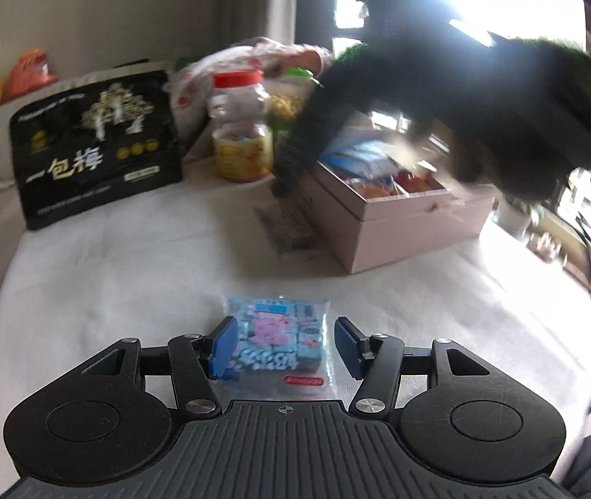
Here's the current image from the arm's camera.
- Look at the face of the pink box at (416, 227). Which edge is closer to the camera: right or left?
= Left.
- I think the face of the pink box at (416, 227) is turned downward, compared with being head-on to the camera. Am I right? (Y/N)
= Y
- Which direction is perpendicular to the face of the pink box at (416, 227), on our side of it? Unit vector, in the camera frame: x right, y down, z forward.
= (0.37, 0.58, -0.72)
